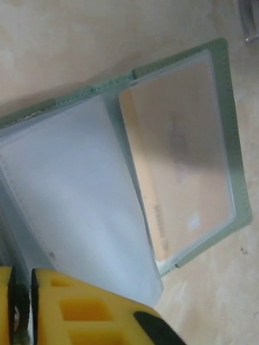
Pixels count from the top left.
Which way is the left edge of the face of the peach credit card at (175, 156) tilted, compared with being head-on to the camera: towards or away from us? towards
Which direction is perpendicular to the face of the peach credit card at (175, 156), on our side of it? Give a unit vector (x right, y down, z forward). (0.77, -0.06, -0.64)
